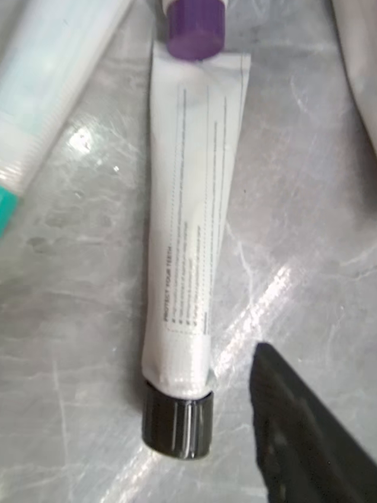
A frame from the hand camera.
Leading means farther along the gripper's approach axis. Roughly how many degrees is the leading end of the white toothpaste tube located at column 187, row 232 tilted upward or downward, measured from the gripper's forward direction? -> upward by 50°
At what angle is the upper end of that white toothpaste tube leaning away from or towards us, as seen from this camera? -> away from us by 2°
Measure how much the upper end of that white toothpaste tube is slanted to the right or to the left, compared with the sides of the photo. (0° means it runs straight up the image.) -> to the right by 3°
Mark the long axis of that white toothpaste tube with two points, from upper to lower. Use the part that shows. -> column 197, row 45 and column 175, row 457
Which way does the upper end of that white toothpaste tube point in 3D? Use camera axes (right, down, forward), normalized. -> (0.08, -1.00, -0.01)
